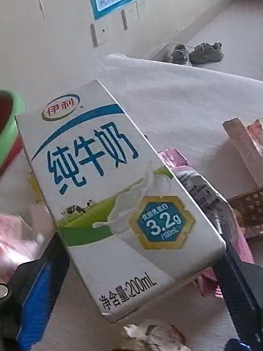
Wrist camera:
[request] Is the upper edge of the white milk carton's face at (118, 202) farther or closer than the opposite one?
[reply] Farther
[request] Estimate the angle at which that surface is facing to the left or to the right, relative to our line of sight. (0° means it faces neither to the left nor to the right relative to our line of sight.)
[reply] 5 degrees left
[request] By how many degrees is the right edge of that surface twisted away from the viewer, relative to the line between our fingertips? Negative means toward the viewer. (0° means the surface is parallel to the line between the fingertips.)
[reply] -1
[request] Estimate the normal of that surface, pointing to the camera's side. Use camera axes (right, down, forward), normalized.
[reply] x=-0.03, y=-0.53, z=-0.85
